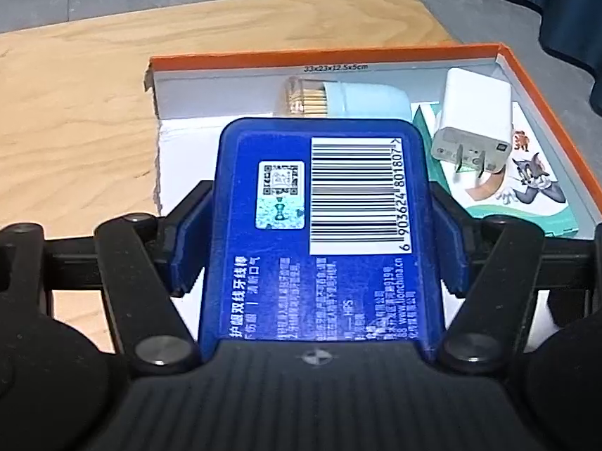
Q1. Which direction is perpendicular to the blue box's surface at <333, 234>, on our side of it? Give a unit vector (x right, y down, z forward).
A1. (0.01, -0.53, -0.85)

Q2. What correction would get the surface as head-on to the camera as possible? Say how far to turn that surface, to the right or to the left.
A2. turn it left by 4 degrees

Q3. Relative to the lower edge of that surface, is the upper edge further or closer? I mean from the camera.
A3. further

